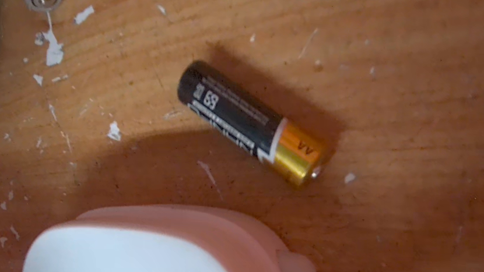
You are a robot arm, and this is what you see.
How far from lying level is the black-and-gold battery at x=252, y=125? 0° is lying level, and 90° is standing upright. 1°
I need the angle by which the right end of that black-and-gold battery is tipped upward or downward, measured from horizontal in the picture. 36° down
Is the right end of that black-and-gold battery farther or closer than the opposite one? closer
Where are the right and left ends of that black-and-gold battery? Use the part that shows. x=319, y=173 and x=182, y=75
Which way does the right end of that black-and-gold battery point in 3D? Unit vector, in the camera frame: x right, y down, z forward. x=0.77, y=0.52, z=-0.36
